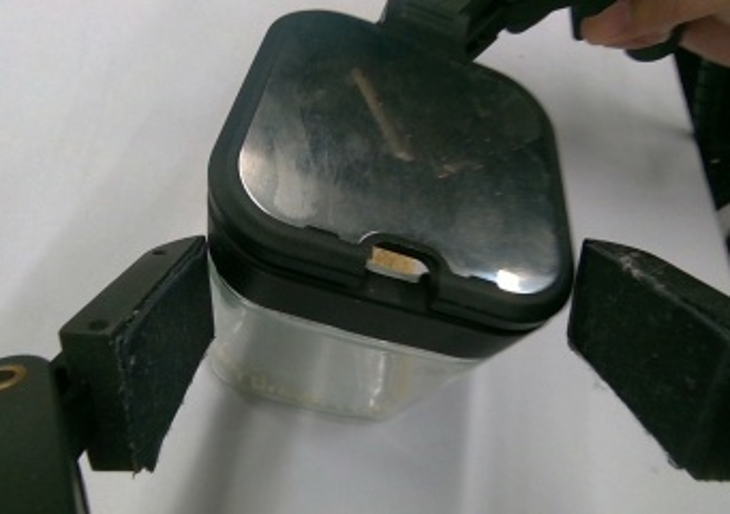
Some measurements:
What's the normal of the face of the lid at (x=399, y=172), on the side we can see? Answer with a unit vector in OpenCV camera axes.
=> x=0.26, y=-0.48, z=-0.84
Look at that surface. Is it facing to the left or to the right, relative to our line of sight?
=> To the right.
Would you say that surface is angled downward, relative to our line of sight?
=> No.
